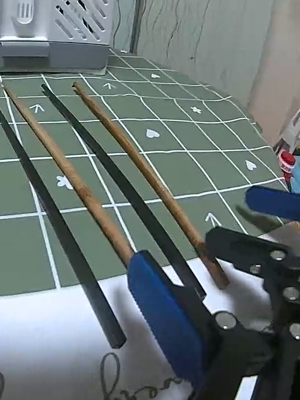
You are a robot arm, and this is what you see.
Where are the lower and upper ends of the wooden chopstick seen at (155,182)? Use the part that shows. (224,287) and (73,84)
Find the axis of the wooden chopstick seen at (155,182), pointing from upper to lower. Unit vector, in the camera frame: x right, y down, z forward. [0.51, 0.71, -0.48]
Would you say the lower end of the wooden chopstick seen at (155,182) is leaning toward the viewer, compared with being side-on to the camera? yes
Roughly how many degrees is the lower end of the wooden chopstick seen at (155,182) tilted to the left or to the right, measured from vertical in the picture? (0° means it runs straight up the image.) 37° right
